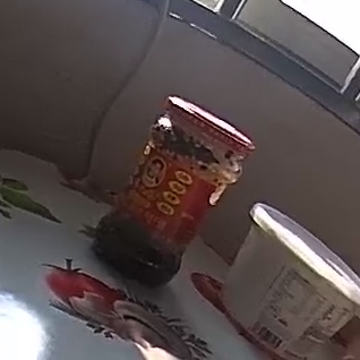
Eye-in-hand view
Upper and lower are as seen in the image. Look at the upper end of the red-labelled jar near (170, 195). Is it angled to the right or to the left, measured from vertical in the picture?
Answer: To the right
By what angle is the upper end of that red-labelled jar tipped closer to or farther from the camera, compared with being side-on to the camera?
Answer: 12 degrees closer to the camera
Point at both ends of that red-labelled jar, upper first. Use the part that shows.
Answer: (217, 117) and (122, 274)
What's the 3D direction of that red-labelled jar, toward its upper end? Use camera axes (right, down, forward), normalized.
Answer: (0.52, -0.84, -0.17)
